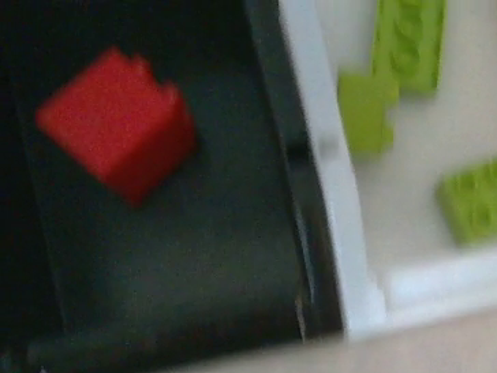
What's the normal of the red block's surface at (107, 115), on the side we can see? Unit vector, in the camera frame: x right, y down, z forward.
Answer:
x=-0.11, y=-0.34, z=-0.94
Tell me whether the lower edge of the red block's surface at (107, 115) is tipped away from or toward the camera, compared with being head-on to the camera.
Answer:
toward the camera
